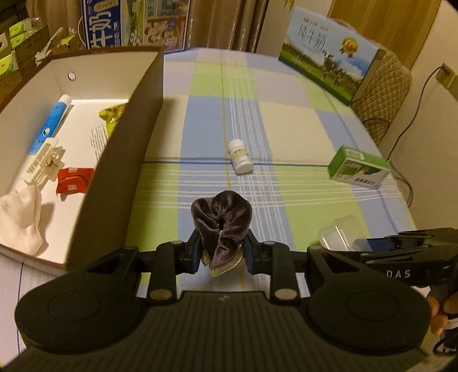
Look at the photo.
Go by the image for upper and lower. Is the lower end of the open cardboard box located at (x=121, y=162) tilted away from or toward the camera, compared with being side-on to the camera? toward the camera
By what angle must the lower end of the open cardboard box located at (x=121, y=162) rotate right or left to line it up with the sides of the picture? turn it 19° right
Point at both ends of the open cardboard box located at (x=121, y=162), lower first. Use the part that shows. (x=92, y=278) and (x=171, y=53)
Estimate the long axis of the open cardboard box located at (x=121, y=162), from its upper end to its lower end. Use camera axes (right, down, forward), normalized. (0.02, 0.83, -0.56)
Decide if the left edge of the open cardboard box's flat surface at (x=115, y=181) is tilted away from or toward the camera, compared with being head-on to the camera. toward the camera
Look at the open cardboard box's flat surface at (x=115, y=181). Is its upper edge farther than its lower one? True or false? false
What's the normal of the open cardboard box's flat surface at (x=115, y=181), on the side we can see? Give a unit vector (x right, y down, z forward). (0.98, 0.10, 0.18)
